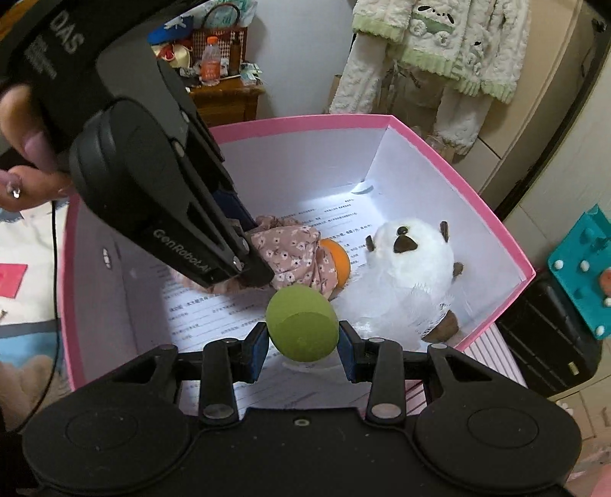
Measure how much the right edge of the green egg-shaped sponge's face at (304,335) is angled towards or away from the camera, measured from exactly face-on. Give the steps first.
Normal (right, down, forward): [0.01, 0.10, -0.99]
Result: 0 degrees

